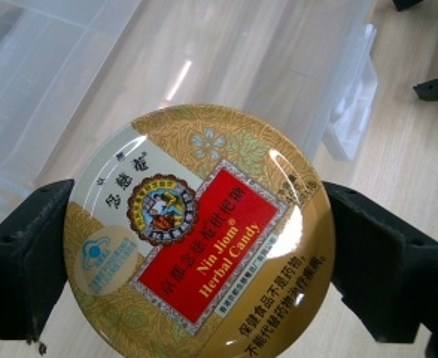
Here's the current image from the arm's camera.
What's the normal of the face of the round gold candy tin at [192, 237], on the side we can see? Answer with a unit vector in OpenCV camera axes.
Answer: x=0.15, y=-0.07, z=-0.99
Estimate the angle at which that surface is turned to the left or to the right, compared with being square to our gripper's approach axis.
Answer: 1° to the left
